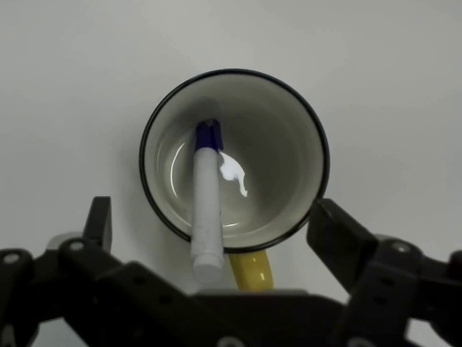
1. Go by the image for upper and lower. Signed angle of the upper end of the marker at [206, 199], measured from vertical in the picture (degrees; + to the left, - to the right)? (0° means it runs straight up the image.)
0
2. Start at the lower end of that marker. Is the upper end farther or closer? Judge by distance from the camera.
farther
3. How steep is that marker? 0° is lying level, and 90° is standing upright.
46°
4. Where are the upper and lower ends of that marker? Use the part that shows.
[205, 119] and [207, 282]
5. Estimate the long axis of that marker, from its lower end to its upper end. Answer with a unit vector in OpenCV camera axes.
(-0.06, -0.60, 0.80)
